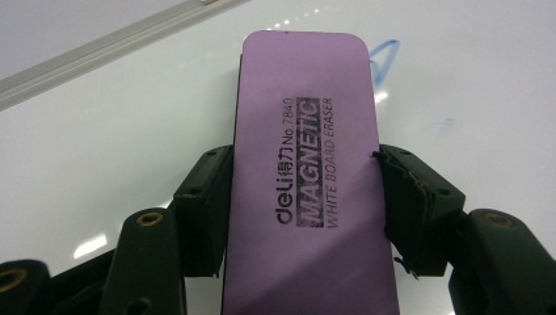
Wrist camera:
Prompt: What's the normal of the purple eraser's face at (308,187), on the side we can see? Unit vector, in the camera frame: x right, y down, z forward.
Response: x=0.03, y=-0.34, z=-0.94

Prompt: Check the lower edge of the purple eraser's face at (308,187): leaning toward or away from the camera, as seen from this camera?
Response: toward

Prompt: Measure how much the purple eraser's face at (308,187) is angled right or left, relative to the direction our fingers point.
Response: right by 2 degrees

